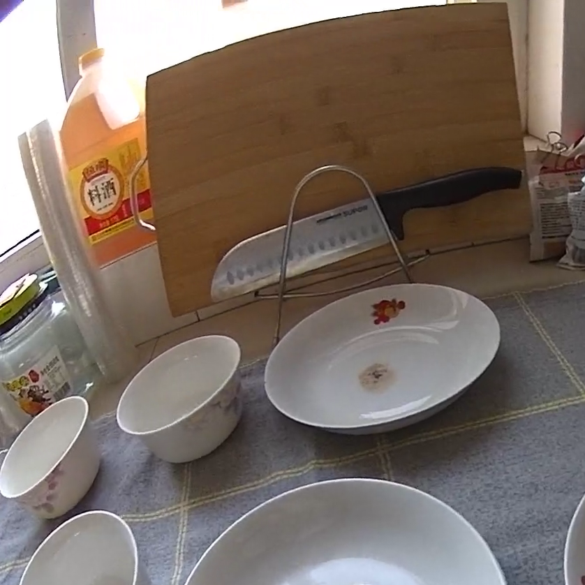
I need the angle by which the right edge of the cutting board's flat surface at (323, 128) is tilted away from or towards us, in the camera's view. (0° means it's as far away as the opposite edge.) Towards us by 5°
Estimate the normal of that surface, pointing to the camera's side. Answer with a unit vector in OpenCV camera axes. x=-0.14, y=0.07, z=-0.99
